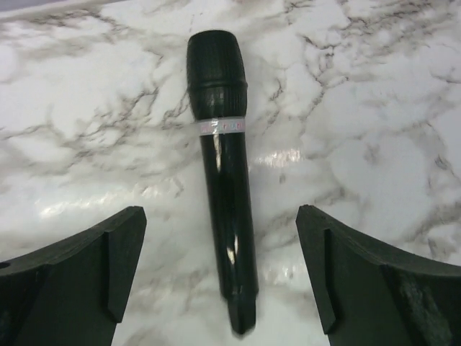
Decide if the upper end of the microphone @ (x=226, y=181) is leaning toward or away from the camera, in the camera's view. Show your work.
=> Ends: upper (x=210, y=30); lower (x=243, y=335)
Axis, lower to upper (right, down, forward): x=-0.10, y=-0.98, z=-0.15
Result: Toward
